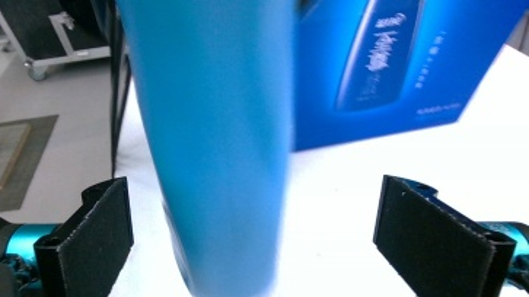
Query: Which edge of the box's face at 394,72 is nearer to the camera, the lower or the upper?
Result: upper
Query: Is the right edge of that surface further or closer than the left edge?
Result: further
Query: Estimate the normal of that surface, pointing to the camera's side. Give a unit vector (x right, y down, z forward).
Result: x=0.25, y=0.65, z=-0.72
